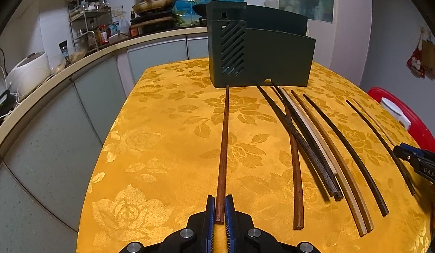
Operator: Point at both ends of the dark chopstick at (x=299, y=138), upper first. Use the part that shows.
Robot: (x=256, y=86) and (x=334, y=195)
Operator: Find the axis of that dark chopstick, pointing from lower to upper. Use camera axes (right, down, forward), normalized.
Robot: [-0.11, -0.54, 0.84]
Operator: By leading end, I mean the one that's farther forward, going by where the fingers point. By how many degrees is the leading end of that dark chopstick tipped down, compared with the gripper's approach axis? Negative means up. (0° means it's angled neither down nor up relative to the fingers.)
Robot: -29
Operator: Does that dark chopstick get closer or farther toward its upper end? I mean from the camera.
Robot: farther
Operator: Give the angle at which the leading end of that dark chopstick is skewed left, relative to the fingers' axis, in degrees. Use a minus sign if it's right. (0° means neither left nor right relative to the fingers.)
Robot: 7
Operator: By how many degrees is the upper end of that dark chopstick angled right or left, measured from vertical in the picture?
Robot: left by 36°
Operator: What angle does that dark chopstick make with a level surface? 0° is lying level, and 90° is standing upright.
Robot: 3°
